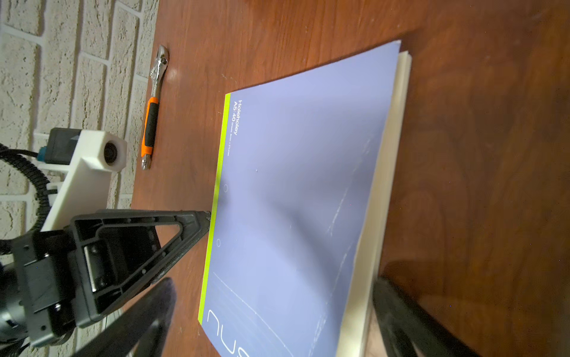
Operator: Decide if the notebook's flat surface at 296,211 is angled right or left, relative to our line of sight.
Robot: Left
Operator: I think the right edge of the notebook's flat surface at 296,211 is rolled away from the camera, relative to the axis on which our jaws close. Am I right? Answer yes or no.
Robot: No
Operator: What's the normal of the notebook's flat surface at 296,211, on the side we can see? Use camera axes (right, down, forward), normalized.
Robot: x=-0.63, y=-0.07, z=-0.77
